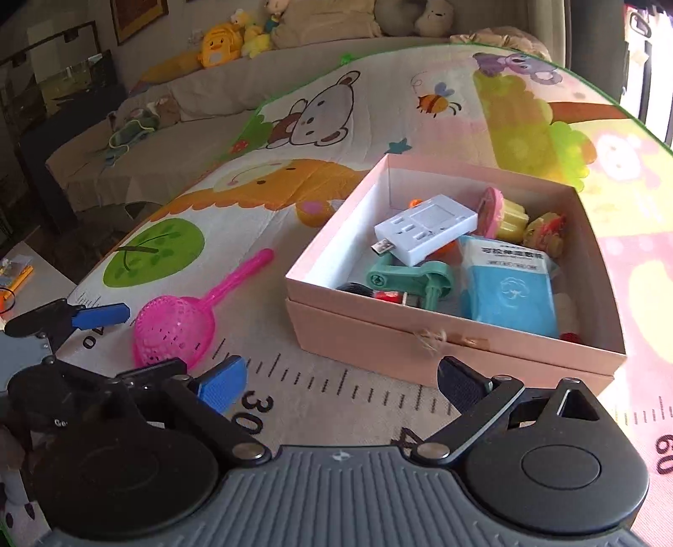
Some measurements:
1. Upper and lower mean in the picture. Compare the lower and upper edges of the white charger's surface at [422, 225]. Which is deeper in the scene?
Upper.
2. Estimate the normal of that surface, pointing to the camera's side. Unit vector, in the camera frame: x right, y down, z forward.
x=-0.24, y=-0.68, z=-0.69
